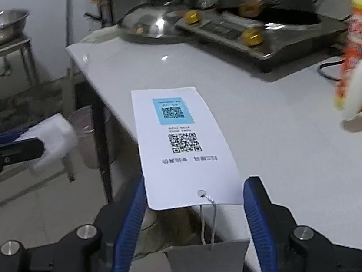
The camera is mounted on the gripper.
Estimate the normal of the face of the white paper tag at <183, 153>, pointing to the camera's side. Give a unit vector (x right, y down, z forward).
(0.12, -0.74, -0.66)
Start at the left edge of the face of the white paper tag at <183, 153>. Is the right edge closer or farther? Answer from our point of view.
farther
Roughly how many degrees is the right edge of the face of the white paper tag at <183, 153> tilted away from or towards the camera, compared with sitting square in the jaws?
9 degrees away
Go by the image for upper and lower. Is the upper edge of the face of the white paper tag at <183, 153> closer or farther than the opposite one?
farther
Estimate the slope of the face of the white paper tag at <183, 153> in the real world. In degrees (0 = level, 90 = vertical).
11 degrees
